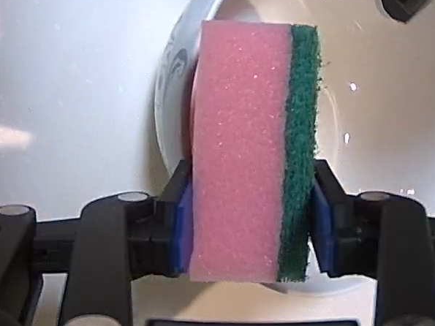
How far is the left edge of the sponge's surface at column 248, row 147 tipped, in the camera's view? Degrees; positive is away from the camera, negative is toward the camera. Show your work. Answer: Normal (right, down, forward): [-0.09, 0.05, -0.99]
Result: 2
